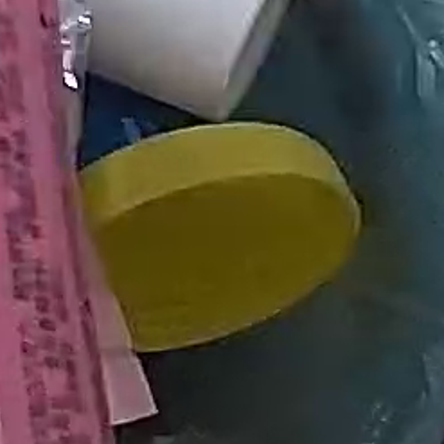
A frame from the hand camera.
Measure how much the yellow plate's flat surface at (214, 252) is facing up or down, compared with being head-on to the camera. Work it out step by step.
Normal (right, down, forward): x=0.17, y=0.79, z=-0.59
Result: 55 degrees down
